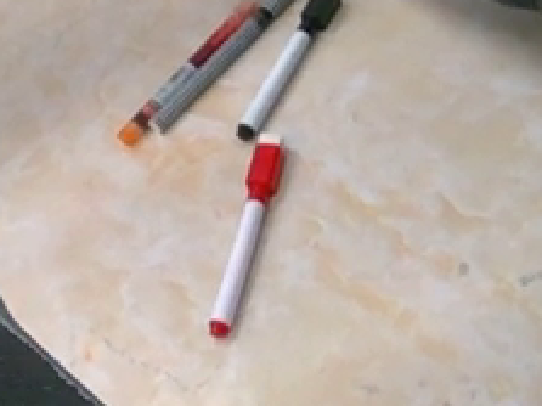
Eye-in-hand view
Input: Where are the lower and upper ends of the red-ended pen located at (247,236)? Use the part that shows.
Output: (219,338) and (275,136)
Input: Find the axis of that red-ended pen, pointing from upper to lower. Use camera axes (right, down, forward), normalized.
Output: (-0.23, 0.85, -0.48)
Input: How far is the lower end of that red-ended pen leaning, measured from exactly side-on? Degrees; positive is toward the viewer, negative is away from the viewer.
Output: 27
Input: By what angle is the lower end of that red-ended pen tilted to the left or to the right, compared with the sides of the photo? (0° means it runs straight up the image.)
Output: 15 deg left
